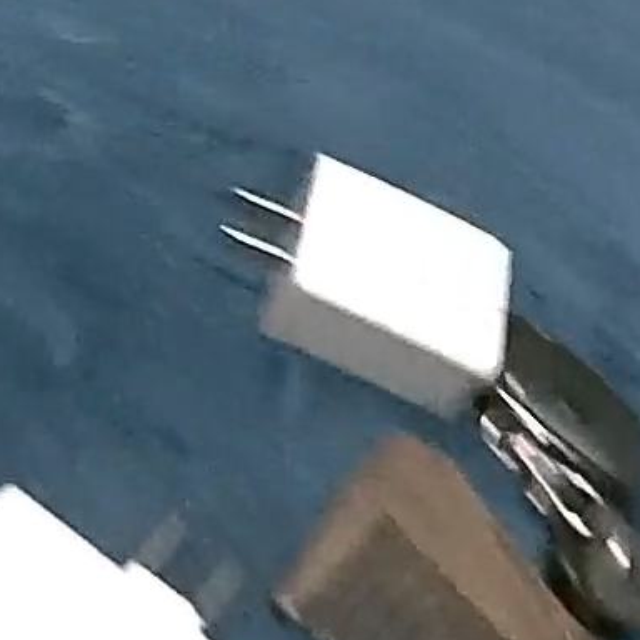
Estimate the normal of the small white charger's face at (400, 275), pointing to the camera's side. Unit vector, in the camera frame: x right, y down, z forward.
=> x=0.37, y=-0.50, z=-0.78
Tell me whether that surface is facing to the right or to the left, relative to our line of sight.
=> right
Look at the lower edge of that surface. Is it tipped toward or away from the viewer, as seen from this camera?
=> toward
